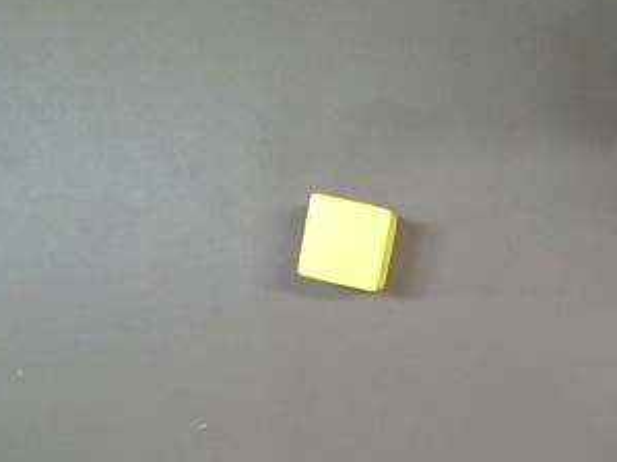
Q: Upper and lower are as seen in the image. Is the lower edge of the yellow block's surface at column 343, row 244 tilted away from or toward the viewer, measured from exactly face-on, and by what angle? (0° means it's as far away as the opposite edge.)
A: 2 degrees toward the viewer
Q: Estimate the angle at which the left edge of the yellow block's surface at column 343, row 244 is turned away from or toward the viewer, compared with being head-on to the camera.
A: 7 degrees away from the viewer
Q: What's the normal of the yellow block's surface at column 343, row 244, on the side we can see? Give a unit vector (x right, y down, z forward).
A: (-0.16, -0.04, -0.99)
